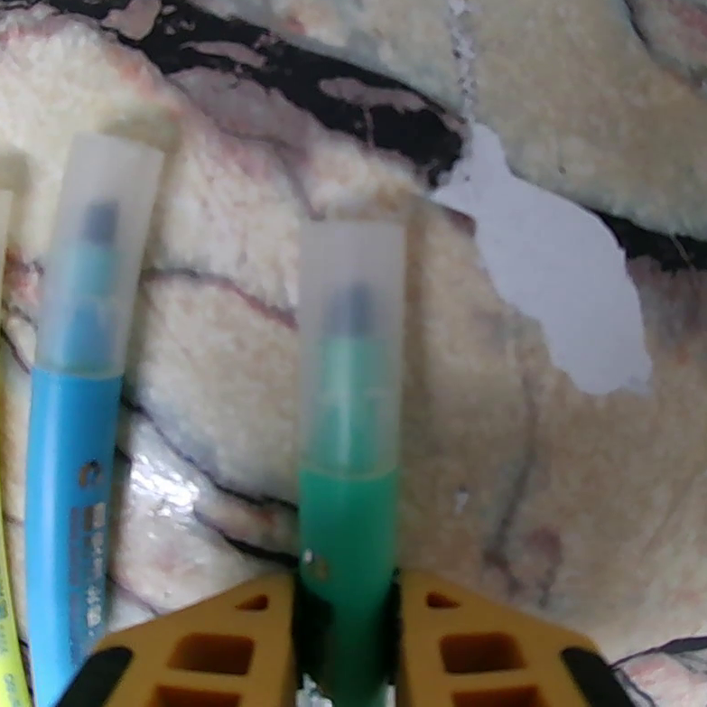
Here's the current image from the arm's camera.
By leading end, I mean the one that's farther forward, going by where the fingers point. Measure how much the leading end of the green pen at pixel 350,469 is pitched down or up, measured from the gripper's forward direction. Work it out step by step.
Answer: Ends: upper 352,221; lower 347,706
Axis, lower to upper (right, down, forward): [0.01, -1.00, -0.07]
Fingers: [-0.01, -0.60, 0.80]
Result: up by 57°
